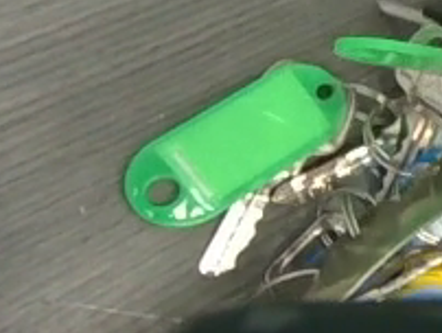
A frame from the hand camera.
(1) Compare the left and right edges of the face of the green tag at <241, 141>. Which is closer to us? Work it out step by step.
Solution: Normal (right, down, forward): (0.21, 0.10, -0.97)
Result: left
